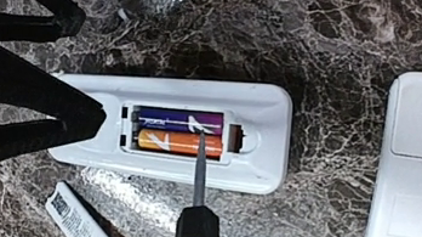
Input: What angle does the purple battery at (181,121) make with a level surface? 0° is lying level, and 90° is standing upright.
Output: 0°
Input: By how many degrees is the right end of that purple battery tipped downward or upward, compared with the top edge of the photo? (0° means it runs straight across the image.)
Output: downward by 4°
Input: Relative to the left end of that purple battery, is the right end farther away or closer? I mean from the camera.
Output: closer
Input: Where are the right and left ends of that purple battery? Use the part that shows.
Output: (223,124) and (138,118)
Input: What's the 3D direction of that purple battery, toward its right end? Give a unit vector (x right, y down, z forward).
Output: [0.94, 0.06, -0.32]
